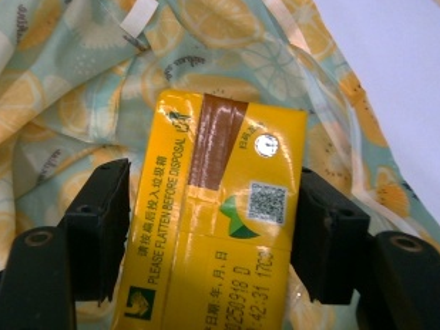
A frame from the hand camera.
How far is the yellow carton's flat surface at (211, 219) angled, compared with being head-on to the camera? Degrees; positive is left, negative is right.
-8

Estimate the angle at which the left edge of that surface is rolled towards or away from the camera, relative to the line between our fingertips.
0 deg

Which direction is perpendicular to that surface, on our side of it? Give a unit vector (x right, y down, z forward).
[0.17, -0.16, -0.97]

